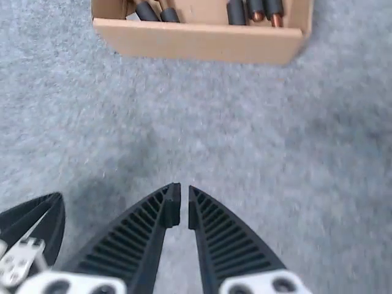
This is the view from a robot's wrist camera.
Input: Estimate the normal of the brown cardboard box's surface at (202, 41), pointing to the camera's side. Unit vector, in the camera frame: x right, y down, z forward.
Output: x=-0.11, y=0.99, z=-0.06
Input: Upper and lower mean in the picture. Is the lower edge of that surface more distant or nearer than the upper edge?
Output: More distant.
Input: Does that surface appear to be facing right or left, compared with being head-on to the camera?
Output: Left.
